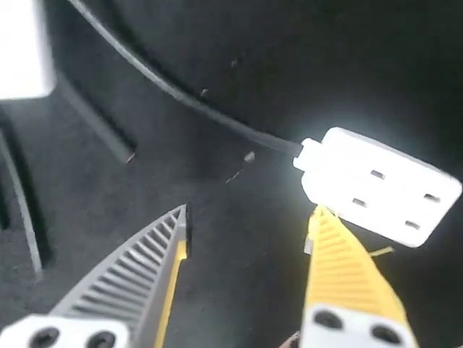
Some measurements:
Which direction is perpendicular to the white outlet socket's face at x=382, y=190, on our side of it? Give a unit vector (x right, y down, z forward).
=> x=-0.16, y=0.34, z=-0.93
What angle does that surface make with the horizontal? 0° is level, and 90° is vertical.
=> 9°
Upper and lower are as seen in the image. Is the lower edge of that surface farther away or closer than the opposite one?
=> Farther away
